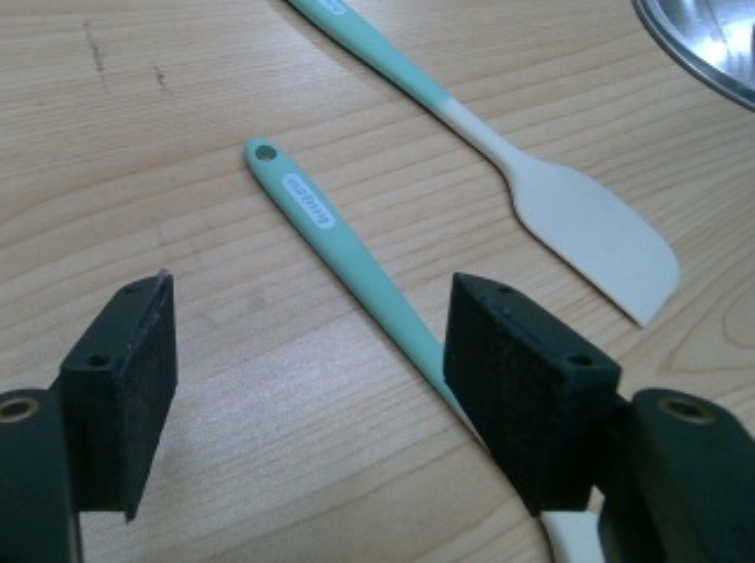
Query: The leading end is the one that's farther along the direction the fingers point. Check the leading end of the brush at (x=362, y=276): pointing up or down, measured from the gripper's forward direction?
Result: up
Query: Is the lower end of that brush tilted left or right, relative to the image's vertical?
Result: right
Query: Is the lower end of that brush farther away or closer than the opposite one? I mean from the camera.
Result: closer
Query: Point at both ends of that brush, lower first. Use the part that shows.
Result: (x=481, y=425) and (x=251, y=138)
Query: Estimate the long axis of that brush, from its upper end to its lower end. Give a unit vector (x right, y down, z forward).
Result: [0.61, 0.78, -0.15]
